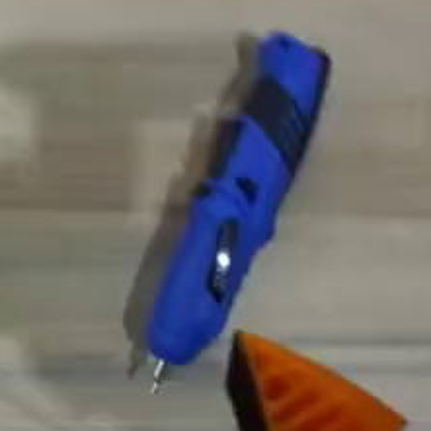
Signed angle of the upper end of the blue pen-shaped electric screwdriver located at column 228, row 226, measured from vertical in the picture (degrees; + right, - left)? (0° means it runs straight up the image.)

24

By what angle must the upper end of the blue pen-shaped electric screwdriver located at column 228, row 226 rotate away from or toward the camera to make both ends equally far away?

turn it 4 degrees toward the camera

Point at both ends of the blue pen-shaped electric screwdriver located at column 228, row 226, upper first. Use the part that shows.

column 310, row 42 and column 153, row 391

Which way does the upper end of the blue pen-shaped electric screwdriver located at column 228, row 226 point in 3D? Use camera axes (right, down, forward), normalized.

x=0.39, y=-0.92, z=0.08

